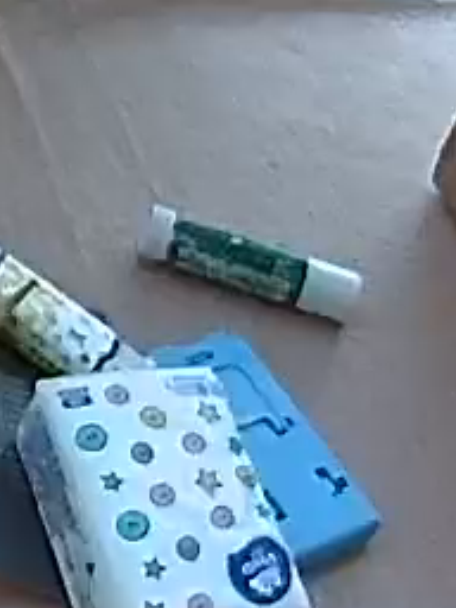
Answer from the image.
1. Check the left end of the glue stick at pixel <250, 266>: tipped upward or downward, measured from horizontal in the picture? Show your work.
Ends: left <141, 232>; right <359, 302>
Result: Upward
